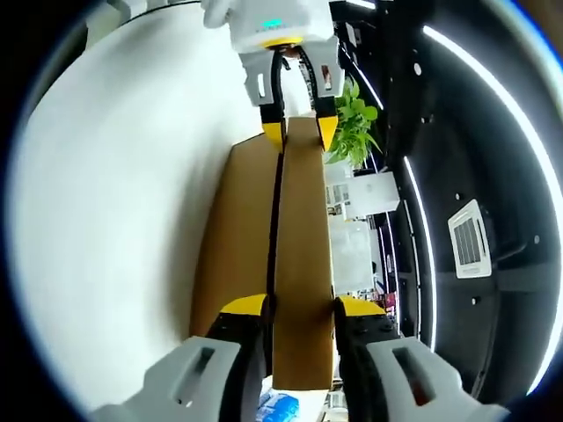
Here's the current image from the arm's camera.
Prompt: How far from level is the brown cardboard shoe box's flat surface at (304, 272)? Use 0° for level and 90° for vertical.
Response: 74 degrees

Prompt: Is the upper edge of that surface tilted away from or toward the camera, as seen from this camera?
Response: away

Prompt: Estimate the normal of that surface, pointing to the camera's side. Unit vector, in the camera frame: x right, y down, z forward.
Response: (-0.15, -0.53, -0.83)

